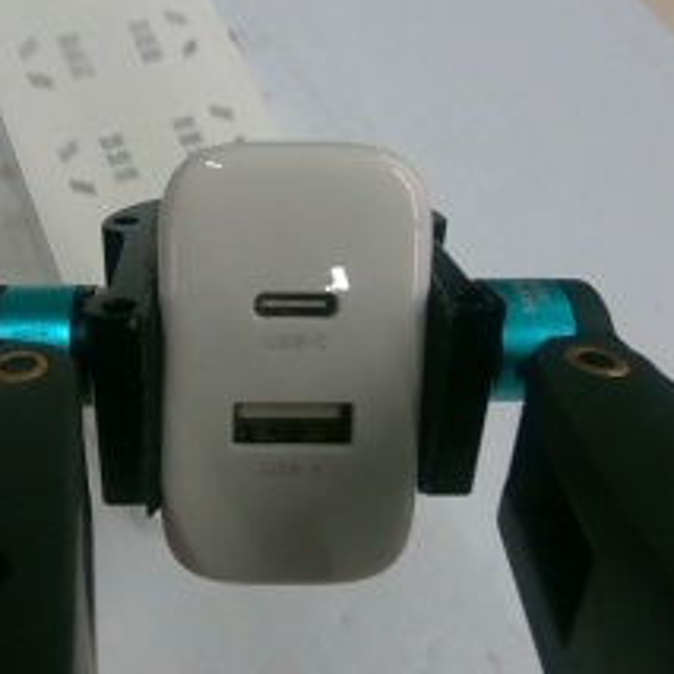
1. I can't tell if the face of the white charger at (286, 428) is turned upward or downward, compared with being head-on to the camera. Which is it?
Downward
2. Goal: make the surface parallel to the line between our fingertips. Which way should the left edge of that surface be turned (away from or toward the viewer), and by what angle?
Turn it toward the viewer by 1 degree
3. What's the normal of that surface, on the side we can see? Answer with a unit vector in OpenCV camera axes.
(0.16, 0.20, -0.97)
